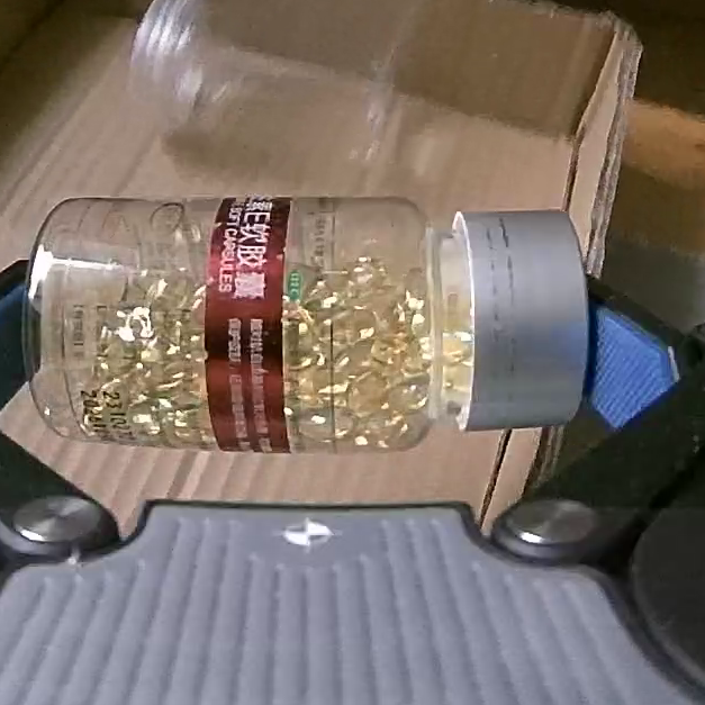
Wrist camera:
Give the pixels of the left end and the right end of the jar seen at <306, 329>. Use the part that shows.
<25, 329> and <587, 310>
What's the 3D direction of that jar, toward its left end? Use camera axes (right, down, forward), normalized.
[-1.00, 0.04, -0.06]
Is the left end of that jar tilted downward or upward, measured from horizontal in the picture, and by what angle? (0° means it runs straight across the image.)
2° downward
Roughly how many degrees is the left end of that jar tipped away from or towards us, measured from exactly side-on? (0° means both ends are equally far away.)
1° towards us
